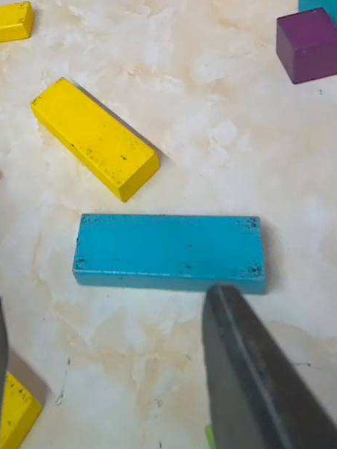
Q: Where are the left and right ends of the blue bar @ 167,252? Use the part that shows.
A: 74,254 and 264,250
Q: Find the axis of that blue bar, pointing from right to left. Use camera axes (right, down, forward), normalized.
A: [-0.99, 0.05, 0.11]
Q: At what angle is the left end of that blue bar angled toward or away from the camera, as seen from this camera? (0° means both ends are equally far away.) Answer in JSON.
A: {"direction": "away", "degrees": 7}
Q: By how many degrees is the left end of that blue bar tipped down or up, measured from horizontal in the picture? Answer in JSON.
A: {"direction": "down", "degrees": 1}
